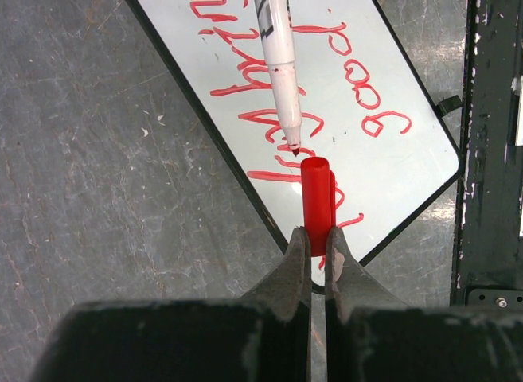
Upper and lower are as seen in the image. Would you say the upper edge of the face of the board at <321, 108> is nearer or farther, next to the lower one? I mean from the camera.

Farther

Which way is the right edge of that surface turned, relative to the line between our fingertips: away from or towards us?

Away

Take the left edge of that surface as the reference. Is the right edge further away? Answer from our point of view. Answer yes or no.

Yes

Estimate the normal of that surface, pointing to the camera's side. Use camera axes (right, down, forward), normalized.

[0.34, -0.21, -0.92]

